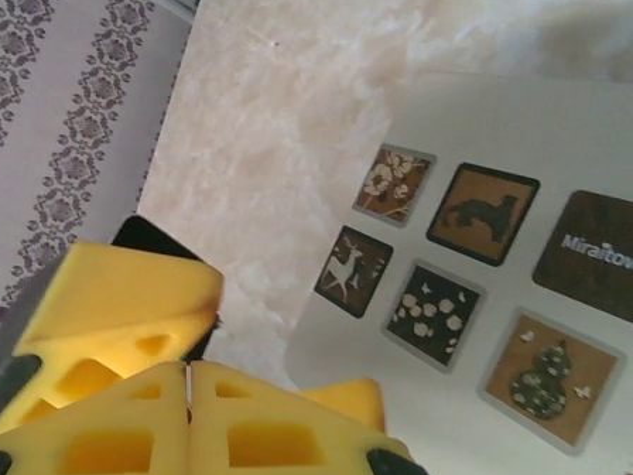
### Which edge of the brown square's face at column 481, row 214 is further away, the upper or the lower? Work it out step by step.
Normal (right, down, forward): [-0.67, -0.28, -0.69]
Result: Upper

